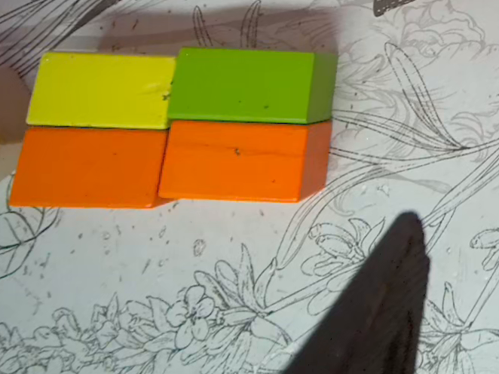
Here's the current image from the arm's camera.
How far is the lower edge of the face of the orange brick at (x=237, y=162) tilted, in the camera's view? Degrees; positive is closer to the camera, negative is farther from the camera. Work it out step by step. Normal (right, down, forward): x=-0.45, y=0.12, z=-0.88
Result: -5
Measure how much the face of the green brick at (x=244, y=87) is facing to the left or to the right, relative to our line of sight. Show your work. Normal (right, down, forward): x=-0.45, y=0.12, z=-0.89
Result: 28 degrees left
